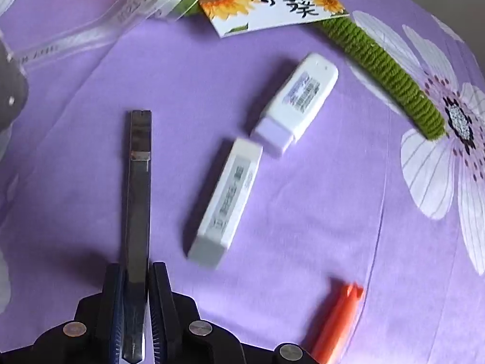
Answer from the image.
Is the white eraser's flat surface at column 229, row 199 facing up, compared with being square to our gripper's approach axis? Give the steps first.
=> Normal (right, down, forward): (0.24, -0.38, -0.89)
Fingers: (-0.35, -0.22, 0.91)
Result: yes
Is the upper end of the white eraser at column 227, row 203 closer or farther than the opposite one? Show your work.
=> Ends: upper column 249, row 140; lower column 203, row 265
Axis, lower to upper (right, down, forward): (0.30, -0.86, 0.42)
Result: farther
